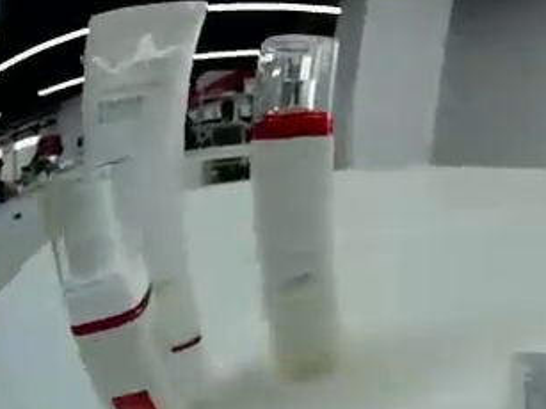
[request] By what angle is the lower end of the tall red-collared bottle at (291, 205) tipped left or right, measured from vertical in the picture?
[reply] right by 2°
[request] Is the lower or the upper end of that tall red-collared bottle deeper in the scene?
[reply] the lower end
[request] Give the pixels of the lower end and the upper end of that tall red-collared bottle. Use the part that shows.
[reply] (312, 375) and (299, 35)
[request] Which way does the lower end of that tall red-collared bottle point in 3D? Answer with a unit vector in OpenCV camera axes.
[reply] [0.08, 0.99, 0.13]
